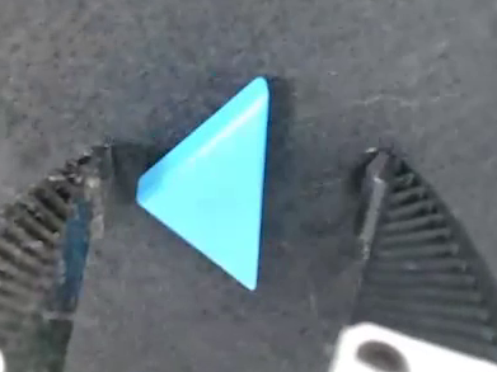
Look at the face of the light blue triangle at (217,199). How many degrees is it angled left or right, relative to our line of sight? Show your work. Normal (right, down, forward): x=0.10, y=0.56, z=-0.82
Result: 4° right
